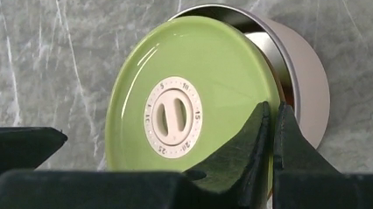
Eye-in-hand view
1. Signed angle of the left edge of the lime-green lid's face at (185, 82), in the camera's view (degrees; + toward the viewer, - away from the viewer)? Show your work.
Normal (right, down, forward): [-0.71, 0.00, -0.71]
Result: -45
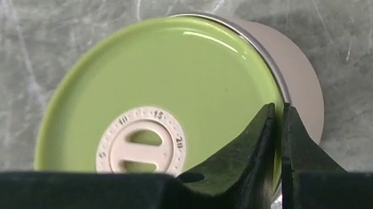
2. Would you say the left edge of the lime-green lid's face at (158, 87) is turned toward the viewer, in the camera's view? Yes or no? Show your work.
Normal (right, down, forward): [-0.47, -0.08, -0.88]
Result: no
